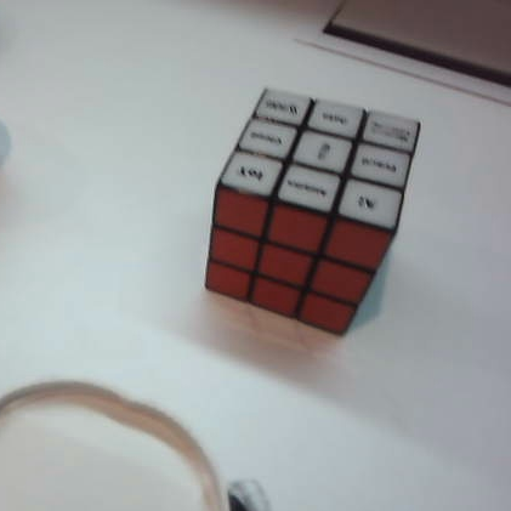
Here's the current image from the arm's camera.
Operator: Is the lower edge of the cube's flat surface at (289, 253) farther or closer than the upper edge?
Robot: Farther.
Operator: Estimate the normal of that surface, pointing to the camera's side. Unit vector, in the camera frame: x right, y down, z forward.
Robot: [-0.28, 0.70, -0.66]
